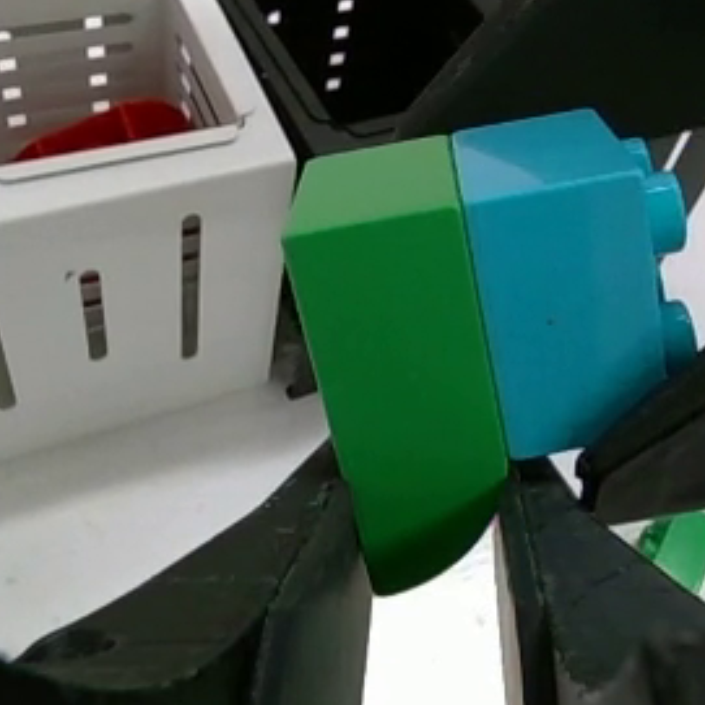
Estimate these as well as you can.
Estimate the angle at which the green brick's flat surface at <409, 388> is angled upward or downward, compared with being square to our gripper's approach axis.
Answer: up by 23°
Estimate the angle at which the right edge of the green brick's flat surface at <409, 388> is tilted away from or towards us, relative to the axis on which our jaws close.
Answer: away by 4°
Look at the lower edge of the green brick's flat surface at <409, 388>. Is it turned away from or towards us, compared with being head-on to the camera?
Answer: away
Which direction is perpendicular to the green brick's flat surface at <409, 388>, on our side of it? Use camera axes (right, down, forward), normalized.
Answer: x=-0.04, y=0.47, z=-0.88
